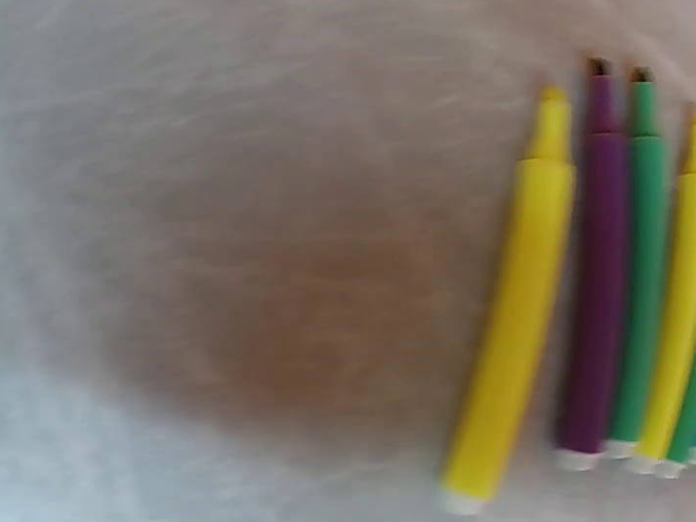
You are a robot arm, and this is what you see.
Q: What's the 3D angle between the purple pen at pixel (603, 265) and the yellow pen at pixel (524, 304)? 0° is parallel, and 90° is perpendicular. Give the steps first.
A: Ends: lower (572, 469); upper (599, 59)
Axis, upper to lower (right, down, forward): [-0.11, 0.99, -0.09]
Other ends: upper (556, 87); lower (456, 513)
Other axis, lower to upper: [0.27, -0.95, 0.14]
Result: 9 deg
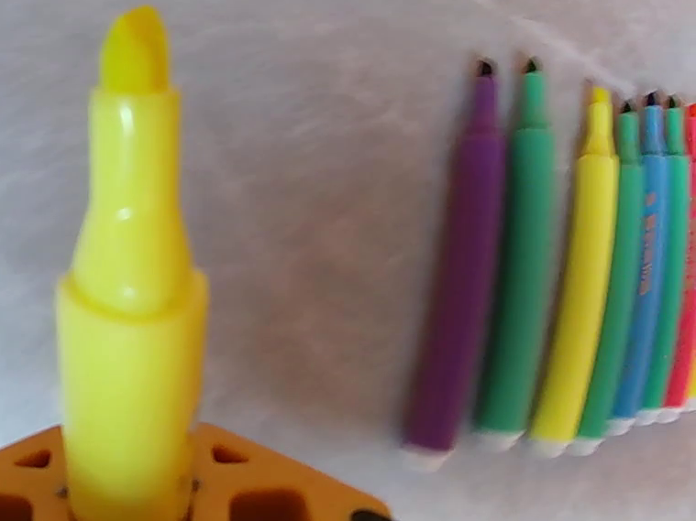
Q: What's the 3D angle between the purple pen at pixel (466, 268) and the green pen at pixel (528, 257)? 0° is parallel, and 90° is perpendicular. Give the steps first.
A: Ends: lower (420, 468); upper (484, 61)
Axis, upper to lower (right, down, forward): [-0.17, 0.98, -0.11]
Other ends: upper (529, 60); lower (496, 450)
Other axis, lower to upper: [0.11, -0.99, 0.08]
Result: 4 deg
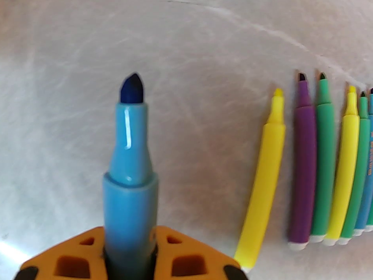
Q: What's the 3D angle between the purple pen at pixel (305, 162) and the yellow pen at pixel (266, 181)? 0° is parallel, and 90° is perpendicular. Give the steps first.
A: Ends: lower (296, 250); upper (300, 73)
Axis, upper to lower (right, down, forward): [-0.04, 0.99, -0.14]
Other ends: upper (278, 88); lower (240, 270)
Other axis, lower to upper: [0.20, -0.97, 0.15]
Result: 9 deg
